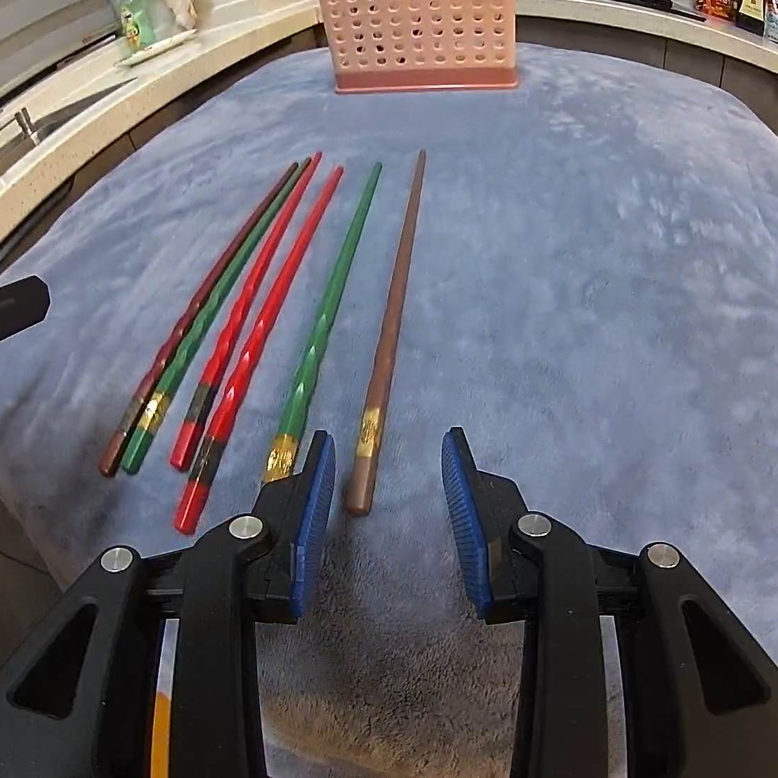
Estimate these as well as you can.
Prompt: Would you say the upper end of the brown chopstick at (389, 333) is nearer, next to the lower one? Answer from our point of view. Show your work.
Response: Ends: upper (423, 150); lower (355, 516)
Axis, lower to upper (right, down, forward): (0.14, -0.83, 0.53)
Result: no

